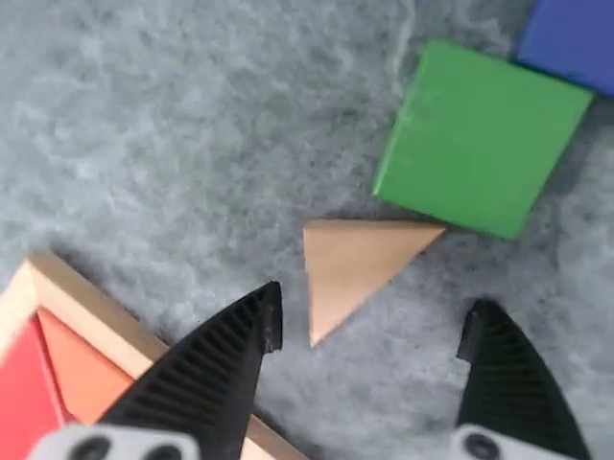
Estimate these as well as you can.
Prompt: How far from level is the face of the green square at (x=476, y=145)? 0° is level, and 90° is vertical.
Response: 2 deg

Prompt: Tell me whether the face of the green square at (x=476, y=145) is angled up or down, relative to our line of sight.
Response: Down

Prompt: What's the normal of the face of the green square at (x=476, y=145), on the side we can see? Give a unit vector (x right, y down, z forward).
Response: (-0.16, 0.32, -0.93)

